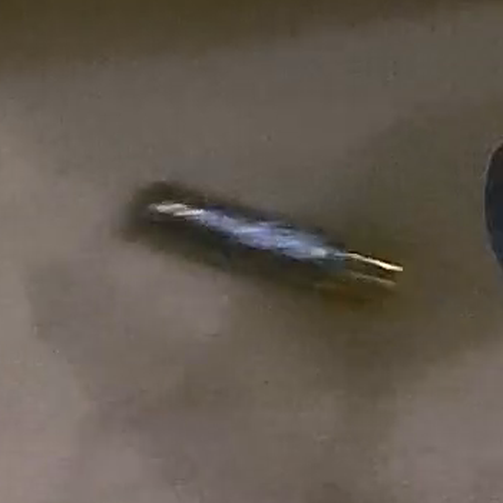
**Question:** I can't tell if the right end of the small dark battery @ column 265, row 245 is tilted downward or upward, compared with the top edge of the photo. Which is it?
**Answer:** down

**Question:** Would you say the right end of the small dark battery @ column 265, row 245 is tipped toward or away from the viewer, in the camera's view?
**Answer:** away

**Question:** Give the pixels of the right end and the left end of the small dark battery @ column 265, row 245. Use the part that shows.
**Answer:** column 398, row 286 and column 133, row 200

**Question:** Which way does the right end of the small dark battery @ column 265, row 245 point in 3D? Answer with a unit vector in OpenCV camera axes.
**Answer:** (0.92, 0.31, 0.22)

